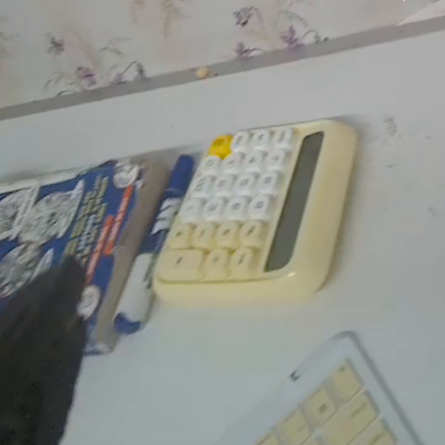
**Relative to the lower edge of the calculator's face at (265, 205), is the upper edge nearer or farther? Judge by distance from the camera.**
Farther.

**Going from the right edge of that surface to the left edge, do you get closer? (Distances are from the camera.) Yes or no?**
No.

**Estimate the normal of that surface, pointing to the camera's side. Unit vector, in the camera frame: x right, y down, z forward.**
(-0.43, -0.56, -0.71)

